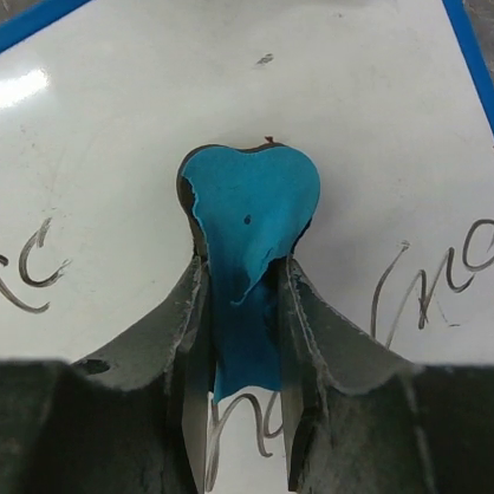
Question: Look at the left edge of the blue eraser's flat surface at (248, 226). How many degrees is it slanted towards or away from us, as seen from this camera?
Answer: Towards by 8°

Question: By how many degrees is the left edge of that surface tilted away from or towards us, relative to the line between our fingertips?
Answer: Towards by 8°

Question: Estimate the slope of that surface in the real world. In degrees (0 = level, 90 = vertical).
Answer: 30°

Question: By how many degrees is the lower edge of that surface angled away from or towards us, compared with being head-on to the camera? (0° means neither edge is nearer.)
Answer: 0°

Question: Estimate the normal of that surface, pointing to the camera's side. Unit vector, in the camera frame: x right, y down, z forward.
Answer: [0.13, 0.04, -0.99]

